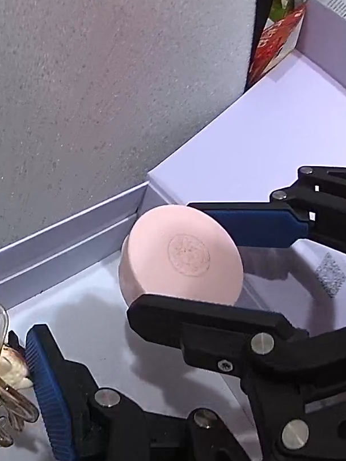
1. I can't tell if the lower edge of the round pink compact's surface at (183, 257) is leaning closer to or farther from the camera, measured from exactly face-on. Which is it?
Closer.
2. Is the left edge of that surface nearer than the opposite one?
Yes.
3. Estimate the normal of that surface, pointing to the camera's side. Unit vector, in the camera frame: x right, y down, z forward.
x=0.33, y=-0.56, z=-0.76
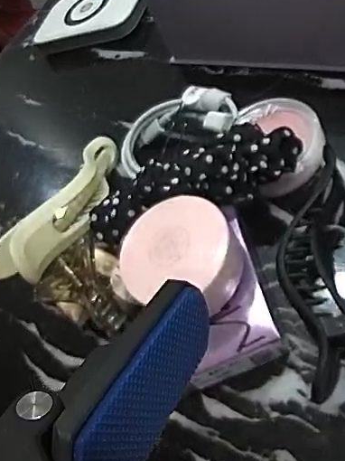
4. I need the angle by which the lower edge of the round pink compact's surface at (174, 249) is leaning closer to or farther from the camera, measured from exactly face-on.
Closer by 33°.
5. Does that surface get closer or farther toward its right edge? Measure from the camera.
Closer.
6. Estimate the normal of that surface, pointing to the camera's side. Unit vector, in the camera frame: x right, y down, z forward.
x=-0.45, y=-0.51, z=-0.73
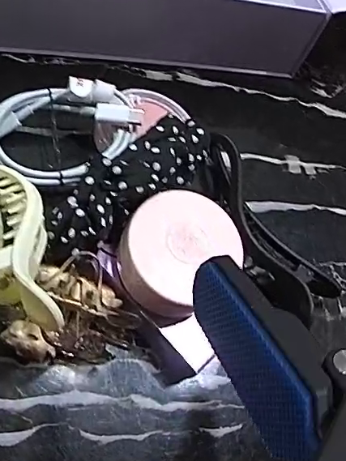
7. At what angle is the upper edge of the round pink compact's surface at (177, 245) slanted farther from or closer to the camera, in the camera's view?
Farther by 26°.
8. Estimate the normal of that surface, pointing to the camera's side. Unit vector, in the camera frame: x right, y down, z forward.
x=0.35, y=-0.44, z=-0.83
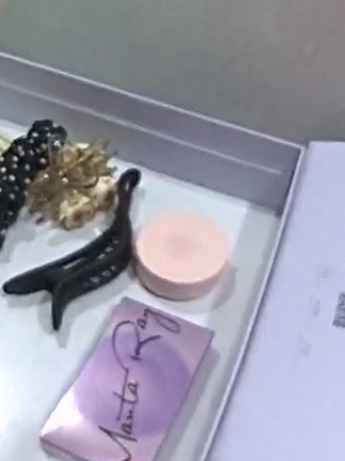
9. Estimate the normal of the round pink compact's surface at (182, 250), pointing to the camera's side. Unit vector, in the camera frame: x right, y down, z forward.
x=0.08, y=-0.58, z=-0.81
